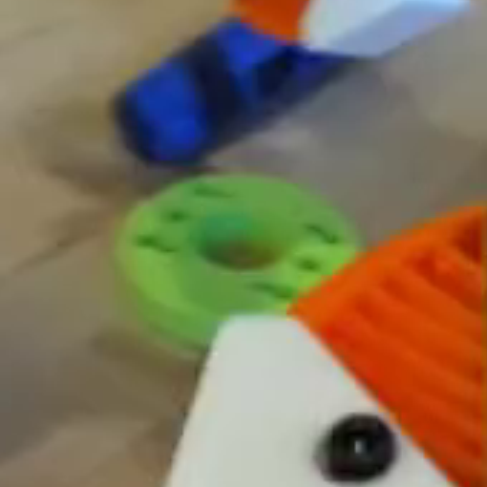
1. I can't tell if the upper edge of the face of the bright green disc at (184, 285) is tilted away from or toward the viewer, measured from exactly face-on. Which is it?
away
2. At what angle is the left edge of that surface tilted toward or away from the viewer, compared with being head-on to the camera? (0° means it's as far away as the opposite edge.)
0°
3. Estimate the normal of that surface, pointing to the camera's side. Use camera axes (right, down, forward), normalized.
(0.04, -0.70, -0.71)
